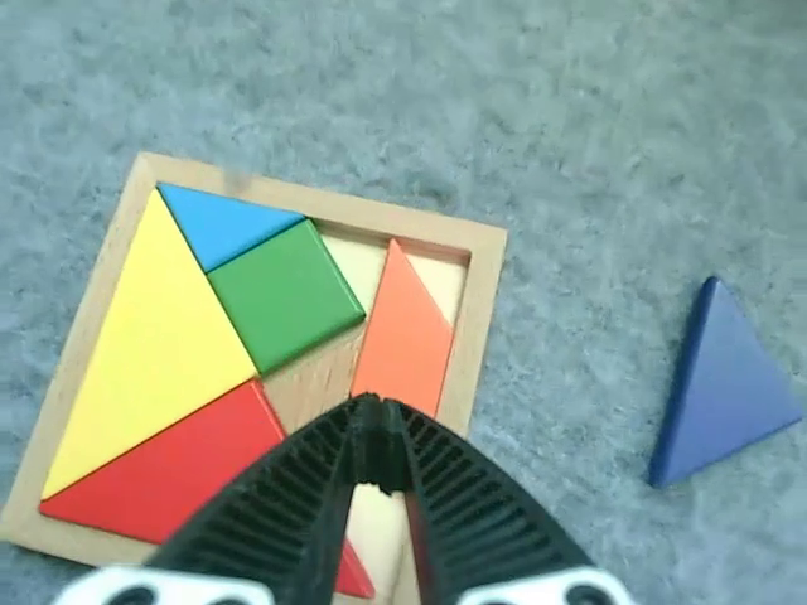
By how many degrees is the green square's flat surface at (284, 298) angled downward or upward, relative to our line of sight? up by 14 degrees
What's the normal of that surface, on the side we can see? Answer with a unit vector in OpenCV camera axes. [-0.02, -0.23, -0.97]
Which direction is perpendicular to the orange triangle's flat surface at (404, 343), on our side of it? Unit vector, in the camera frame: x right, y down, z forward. [0.03, -0.24, -0.97]
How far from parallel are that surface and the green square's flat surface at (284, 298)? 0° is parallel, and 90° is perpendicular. 3 degrees
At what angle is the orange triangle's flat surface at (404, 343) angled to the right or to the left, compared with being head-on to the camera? right by 2 degrees
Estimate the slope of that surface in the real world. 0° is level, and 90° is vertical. 2 degrees
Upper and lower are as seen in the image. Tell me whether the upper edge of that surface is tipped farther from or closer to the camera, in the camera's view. farther
